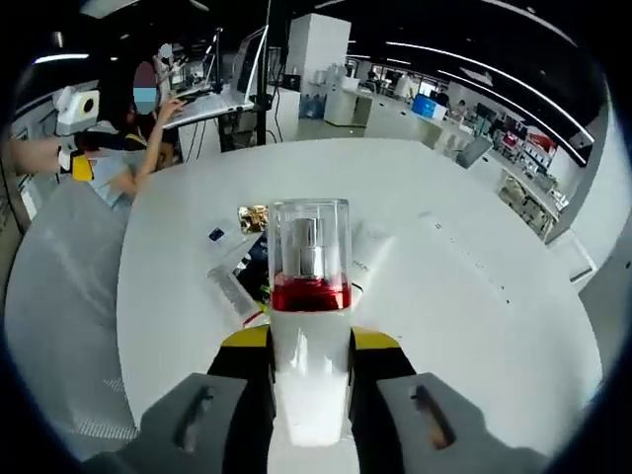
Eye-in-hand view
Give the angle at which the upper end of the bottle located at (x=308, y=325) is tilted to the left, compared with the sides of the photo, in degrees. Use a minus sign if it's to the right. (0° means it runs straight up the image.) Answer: 5
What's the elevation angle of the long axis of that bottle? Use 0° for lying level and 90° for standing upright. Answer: 41°
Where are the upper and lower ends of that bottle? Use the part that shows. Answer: (x=300, y=199) and (x=319, y=446)
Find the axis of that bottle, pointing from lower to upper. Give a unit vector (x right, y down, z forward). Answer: [-0.07, -1.00, 0.06]
